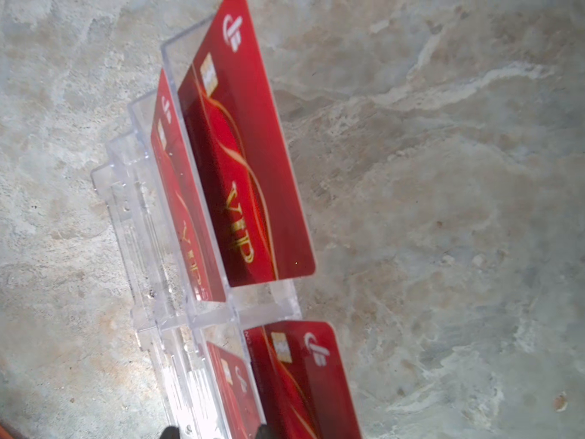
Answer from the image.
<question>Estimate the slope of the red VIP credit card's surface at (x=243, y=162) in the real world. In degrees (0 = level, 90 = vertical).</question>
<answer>53°</answer>
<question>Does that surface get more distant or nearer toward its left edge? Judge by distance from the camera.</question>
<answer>more distant</answer>
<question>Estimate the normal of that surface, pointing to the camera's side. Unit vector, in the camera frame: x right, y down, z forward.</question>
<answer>x=-0.70, y=0.17, z=-0.69</answer>
